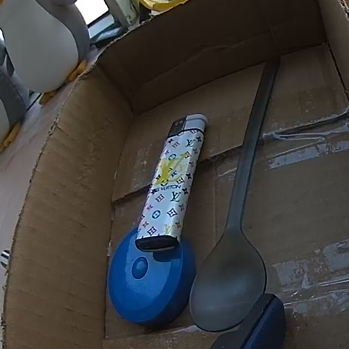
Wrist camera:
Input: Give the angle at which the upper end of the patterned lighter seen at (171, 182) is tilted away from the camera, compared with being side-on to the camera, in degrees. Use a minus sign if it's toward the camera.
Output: 40
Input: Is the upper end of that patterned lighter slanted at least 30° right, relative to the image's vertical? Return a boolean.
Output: false
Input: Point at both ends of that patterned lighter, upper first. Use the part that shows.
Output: (195, 111) and (155, 254)
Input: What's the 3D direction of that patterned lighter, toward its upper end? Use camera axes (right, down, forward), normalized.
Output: x=0.22, y=-0.74, z=0.64
